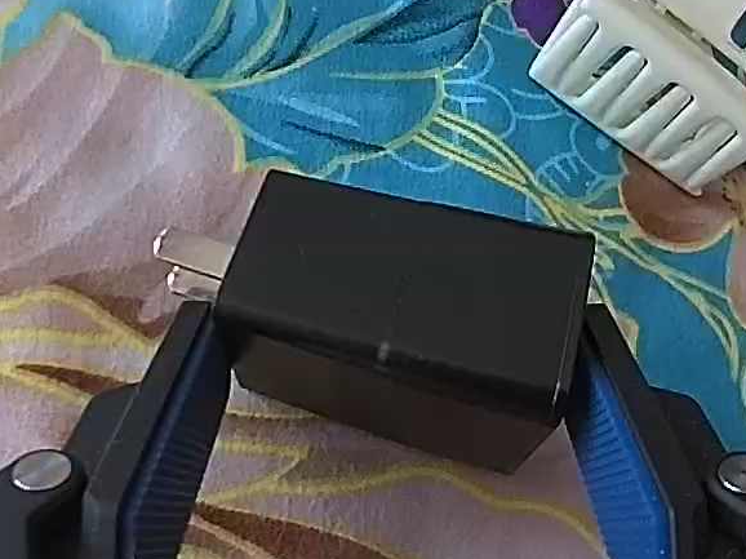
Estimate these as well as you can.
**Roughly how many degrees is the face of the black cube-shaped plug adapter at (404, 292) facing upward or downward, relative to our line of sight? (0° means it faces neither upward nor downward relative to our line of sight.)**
29 degrees up

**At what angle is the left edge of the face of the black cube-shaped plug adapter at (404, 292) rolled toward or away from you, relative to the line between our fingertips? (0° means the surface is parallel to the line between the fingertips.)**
2 degrees toward

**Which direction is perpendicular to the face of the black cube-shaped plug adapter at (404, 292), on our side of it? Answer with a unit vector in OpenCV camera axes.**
(0.04, -0.50, -0.86)

